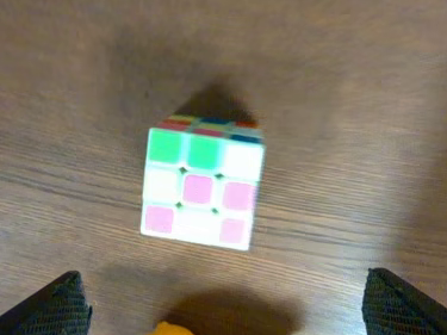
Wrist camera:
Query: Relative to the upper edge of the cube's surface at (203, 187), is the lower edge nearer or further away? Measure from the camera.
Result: further away
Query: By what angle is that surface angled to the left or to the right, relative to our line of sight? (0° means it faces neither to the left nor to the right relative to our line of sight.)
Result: 8 degrees left
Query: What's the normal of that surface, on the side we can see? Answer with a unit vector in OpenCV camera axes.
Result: [-0.09, 0.27, -0.96]
